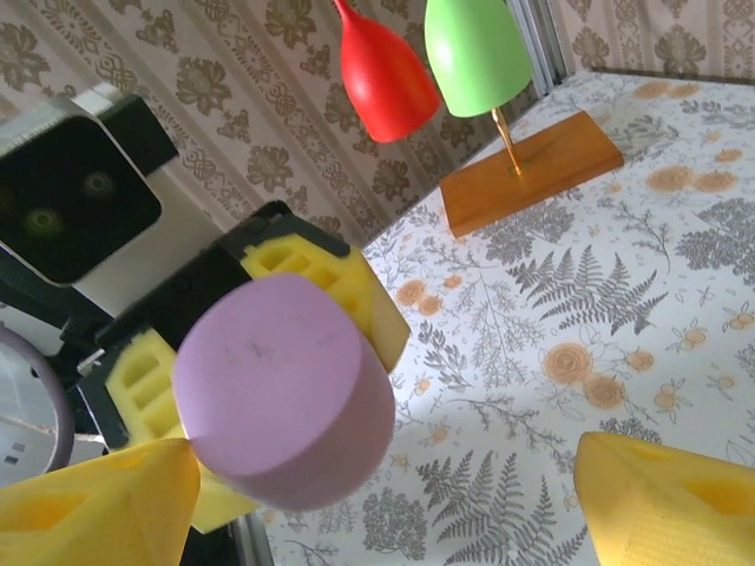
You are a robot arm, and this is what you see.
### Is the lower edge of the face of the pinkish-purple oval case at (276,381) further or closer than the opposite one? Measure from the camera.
Closer.

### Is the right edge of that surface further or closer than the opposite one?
Closer.

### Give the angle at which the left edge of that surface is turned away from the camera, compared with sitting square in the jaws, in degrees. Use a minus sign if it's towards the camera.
22

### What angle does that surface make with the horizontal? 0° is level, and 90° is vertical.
7 deg.

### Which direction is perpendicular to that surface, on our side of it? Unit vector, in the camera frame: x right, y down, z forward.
x=-0.39, y=-0.65, z=-0.66

